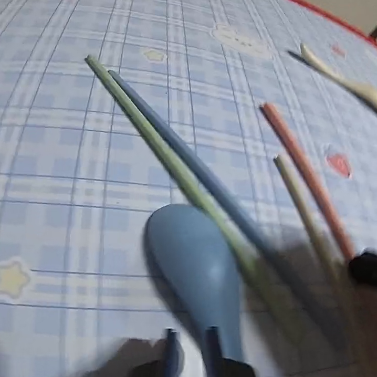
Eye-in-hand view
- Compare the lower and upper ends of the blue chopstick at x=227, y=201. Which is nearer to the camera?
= lower
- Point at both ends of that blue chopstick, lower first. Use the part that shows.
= x=336, y=340 and x=108, y=71
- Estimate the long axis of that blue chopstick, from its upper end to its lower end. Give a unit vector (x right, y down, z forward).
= [0.63, 0.74, -0.24]
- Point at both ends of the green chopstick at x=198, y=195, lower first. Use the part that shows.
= x=302, y=341 and x=87, y=56
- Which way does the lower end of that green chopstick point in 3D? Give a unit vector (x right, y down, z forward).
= [0.57, 0.77, -0.28]
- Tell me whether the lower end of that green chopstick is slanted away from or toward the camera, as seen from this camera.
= toward
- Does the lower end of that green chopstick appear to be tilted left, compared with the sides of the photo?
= no
